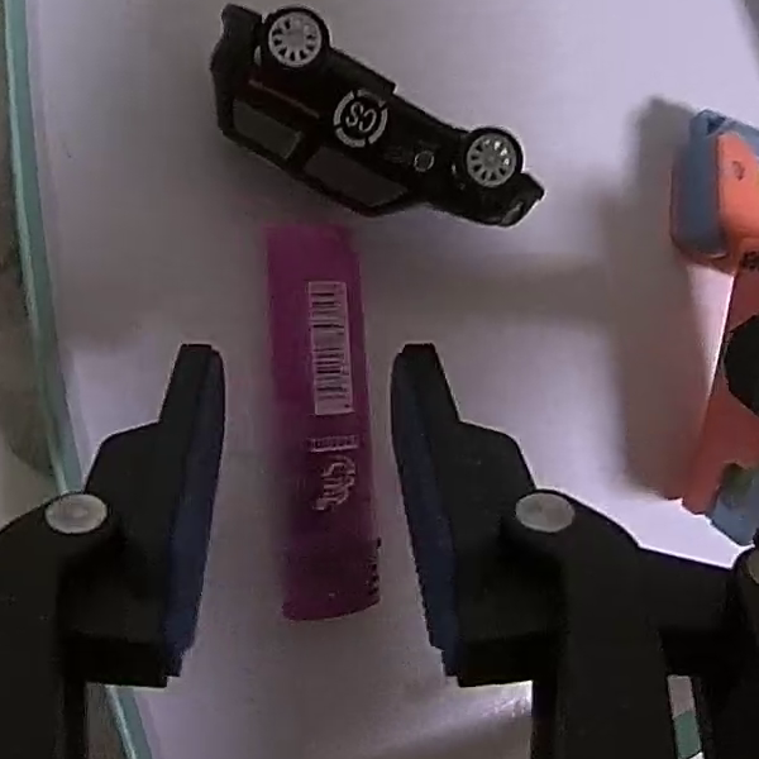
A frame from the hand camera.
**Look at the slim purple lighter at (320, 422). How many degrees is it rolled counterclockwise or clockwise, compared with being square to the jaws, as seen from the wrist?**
4 degrees counterclockwise.

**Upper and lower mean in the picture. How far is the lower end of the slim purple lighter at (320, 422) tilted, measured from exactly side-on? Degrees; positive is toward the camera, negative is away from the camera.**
-4

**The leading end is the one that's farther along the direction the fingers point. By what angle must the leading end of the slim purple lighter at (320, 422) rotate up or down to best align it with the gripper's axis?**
Turn it 60 degrees down.

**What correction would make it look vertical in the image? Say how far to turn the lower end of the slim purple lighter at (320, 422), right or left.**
Turn it 3 degrees left.

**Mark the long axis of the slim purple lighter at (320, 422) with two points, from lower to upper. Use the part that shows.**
(330, 618) and (309, 225)

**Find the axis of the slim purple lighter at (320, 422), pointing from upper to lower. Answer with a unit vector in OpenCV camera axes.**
x=0.06, y=1.00, z=0.02

